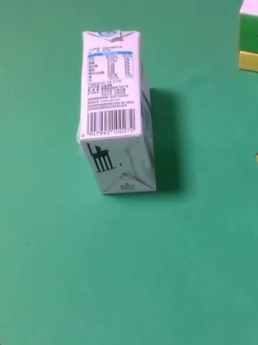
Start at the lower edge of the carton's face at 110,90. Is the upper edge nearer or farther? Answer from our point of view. Farther
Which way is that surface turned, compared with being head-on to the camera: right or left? Left
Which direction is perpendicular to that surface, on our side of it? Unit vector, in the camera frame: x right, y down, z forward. [-0.13, -0.60, -0.79]
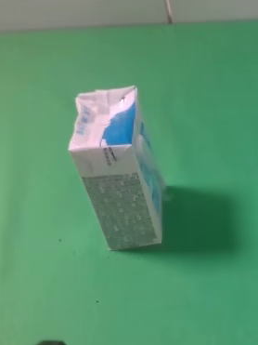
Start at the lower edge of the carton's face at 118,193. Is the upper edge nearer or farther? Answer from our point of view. Nearer
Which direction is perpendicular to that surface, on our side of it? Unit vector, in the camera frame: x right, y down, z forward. [-0.02, 0.70, -0.71]
